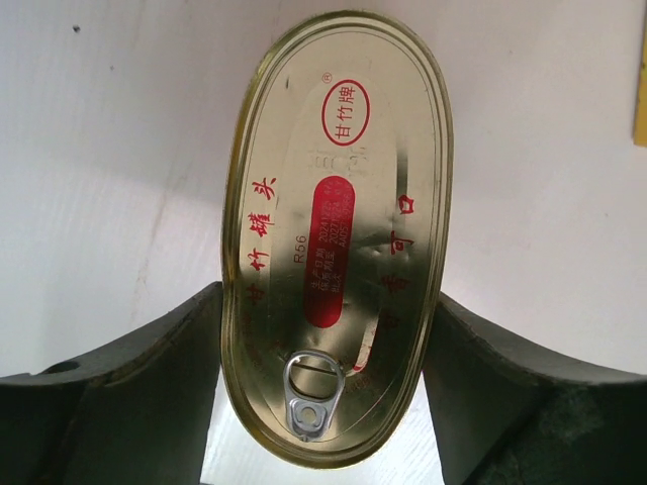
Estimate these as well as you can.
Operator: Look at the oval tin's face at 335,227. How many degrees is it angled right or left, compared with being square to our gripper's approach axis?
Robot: left by 13°
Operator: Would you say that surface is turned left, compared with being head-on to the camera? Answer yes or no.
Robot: yes
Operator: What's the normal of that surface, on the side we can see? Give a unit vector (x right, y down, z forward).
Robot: (-0.18, 0.15, -0.97)
